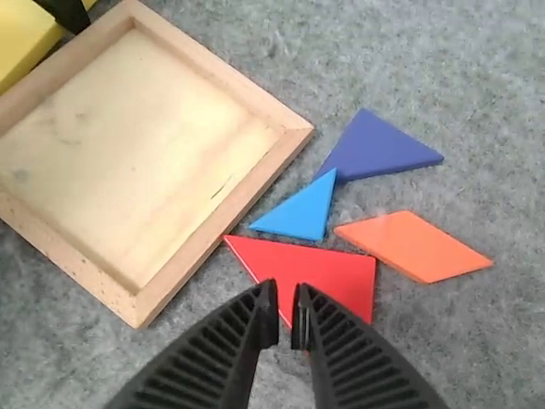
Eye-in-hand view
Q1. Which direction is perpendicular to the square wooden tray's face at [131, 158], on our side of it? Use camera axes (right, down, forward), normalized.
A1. [-0.01, -0.37, -0.93]

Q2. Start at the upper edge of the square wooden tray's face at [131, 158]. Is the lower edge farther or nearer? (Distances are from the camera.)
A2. Nearer.

